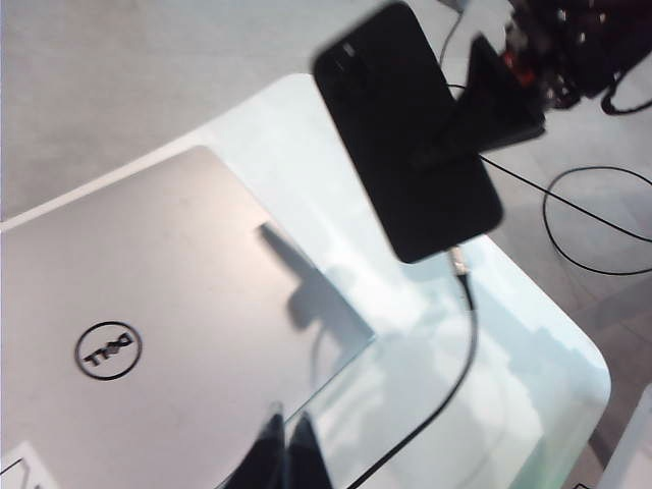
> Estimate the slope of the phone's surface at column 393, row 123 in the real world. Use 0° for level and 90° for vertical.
53 degrees
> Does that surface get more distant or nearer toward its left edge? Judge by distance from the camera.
More distant
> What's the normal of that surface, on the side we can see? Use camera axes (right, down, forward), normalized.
(-0.33, 0.10, -0.94)
